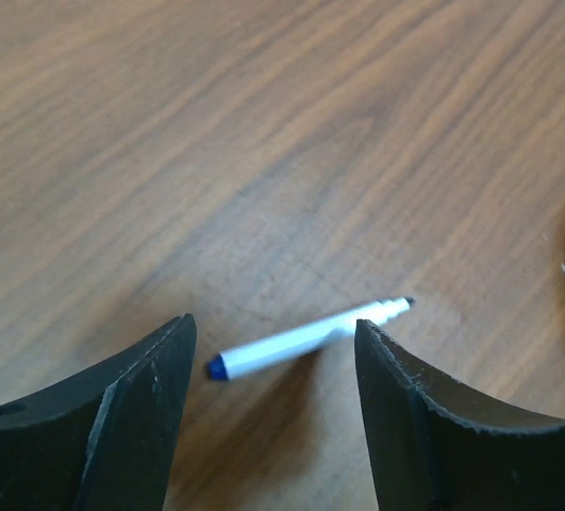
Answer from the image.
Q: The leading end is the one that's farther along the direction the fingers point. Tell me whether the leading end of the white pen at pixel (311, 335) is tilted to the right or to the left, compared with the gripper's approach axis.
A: Right.
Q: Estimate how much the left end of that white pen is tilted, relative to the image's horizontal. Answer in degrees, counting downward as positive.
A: 21
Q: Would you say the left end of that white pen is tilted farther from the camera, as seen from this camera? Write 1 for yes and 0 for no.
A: 0
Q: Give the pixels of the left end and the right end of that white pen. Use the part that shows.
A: (208, 375) and (412, 296)
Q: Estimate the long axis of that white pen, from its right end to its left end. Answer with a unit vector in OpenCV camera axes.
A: [-0.91, 0.28, -0.30]
